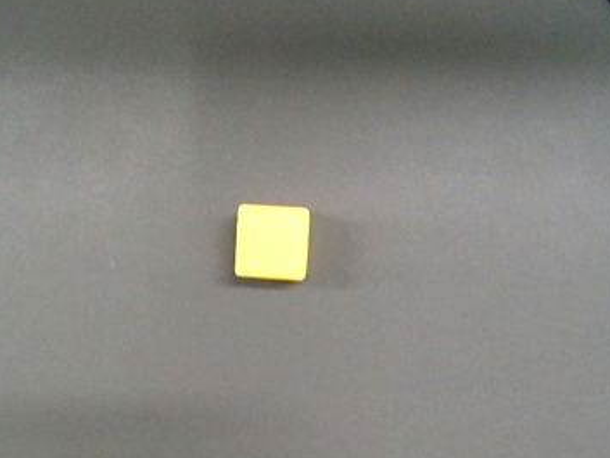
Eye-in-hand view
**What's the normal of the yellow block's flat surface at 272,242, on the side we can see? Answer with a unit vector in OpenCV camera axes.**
x=0.01, y=-0.03, z=-1.00

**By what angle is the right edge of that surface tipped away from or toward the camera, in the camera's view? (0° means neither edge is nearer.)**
2 degrees toward

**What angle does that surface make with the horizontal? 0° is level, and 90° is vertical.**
3 degrees

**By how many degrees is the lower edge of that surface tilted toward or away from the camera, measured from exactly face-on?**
1 degree toward

